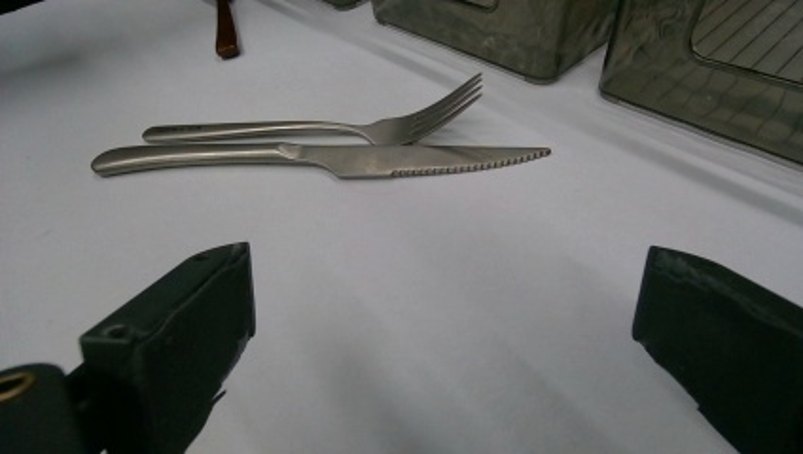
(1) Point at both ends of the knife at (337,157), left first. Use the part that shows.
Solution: (90,154) and (549,161)
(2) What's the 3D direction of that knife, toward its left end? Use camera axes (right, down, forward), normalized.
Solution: (-0.98, -0.05, 0.17)
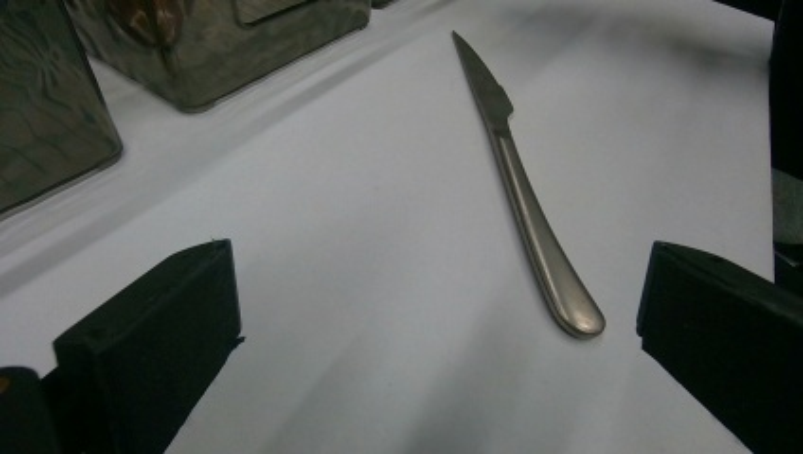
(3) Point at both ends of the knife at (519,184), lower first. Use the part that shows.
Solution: (574,341) and (464,27)
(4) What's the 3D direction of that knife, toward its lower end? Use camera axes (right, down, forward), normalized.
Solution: (0.06, 0.77, -0.64)
